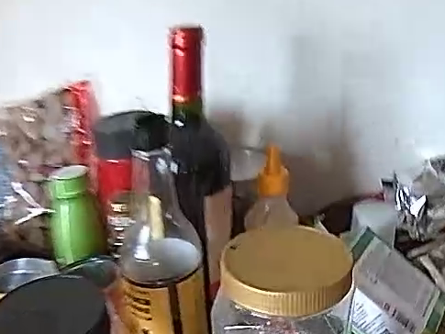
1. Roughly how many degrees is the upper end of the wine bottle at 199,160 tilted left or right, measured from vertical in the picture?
10 degrees left
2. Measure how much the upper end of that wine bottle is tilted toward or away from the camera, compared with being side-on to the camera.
7 degrees toward the camera
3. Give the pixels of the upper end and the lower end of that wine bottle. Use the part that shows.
179,26 and 226,294
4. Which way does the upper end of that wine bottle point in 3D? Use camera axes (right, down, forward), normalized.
[-0.19, -0.97, -0.13]
